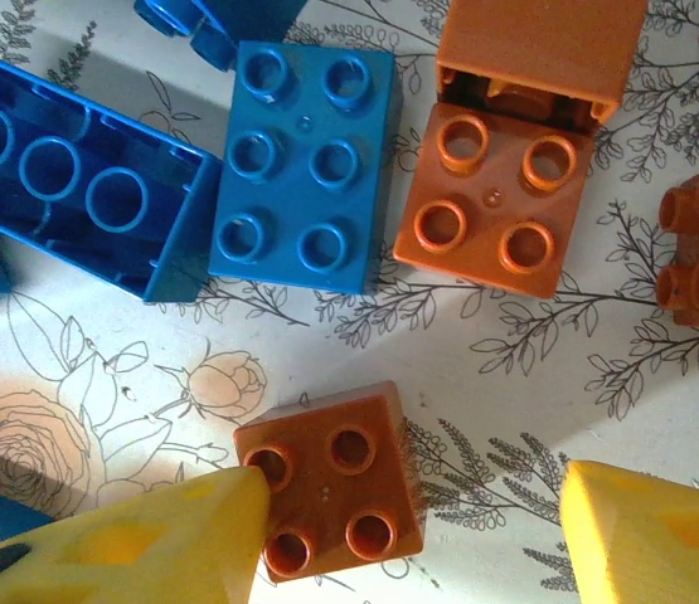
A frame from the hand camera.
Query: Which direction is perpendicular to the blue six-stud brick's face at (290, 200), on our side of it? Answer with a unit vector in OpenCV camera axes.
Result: x=-0.20, y=-0.03, z=-0.98
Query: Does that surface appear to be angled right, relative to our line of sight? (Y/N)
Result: N
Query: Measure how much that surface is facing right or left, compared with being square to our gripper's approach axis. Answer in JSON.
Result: {"direction": "left", "degrees": 5}
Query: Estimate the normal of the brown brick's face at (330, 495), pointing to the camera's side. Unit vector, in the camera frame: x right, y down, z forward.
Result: x=-0.19, y=-0.01, z=-0.98
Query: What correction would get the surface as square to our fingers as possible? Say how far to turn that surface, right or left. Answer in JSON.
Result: {"turn": "right", "degrees": 5}
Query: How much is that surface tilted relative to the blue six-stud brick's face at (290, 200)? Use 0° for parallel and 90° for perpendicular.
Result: 1°
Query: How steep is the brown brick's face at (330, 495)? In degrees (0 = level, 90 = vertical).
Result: 1°
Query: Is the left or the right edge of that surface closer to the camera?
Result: The right edge
